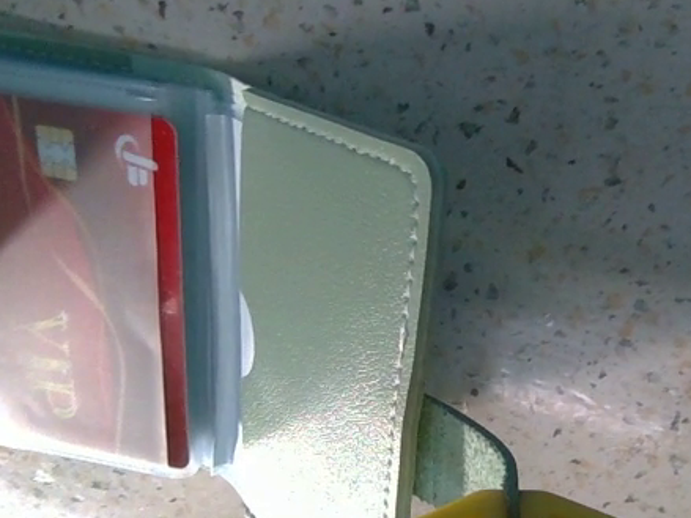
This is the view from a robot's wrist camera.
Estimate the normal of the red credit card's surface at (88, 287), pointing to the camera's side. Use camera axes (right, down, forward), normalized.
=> (-0.37, 0.27, -0.89)
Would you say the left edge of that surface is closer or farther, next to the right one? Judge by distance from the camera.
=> farther
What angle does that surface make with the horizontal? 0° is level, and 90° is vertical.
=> 2 deg
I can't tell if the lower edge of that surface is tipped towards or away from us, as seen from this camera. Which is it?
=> away from us
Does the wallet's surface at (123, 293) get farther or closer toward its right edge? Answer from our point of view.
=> closer
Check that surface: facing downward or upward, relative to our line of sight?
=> downward
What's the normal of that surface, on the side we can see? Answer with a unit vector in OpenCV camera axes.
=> (-0.33, 0.27, -0.90)
